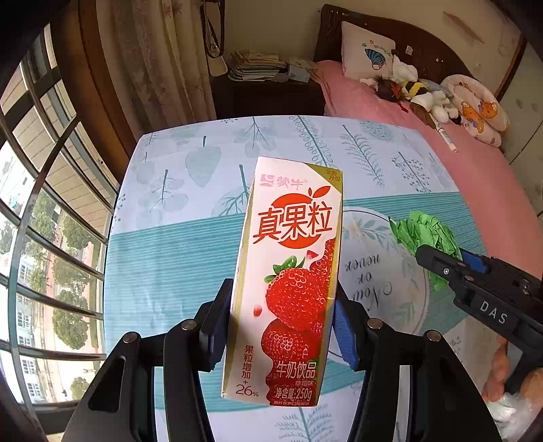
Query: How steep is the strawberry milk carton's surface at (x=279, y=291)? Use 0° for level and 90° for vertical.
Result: 11°.
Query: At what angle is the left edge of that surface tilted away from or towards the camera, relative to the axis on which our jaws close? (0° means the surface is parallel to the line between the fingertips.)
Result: Towards by 2°.
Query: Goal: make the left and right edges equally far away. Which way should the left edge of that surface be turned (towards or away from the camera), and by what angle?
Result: Turn it away from the camera by 3°.
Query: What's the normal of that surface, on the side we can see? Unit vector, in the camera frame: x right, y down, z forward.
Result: (0.01, -0.32, -0.95)
